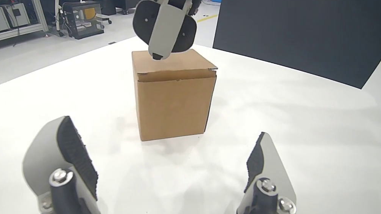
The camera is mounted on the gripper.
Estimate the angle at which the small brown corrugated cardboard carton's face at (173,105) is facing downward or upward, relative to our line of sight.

Down by 34 deg

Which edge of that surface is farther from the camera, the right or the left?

Right

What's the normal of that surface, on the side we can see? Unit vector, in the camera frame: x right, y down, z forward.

[0.32, 0.56, -0.77]

